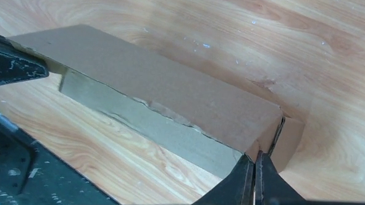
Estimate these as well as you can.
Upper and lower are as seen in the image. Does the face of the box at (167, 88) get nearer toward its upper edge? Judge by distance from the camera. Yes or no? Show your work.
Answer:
Normal (right, down, forward): (0.00, -0.84, -0.55)
Result: no
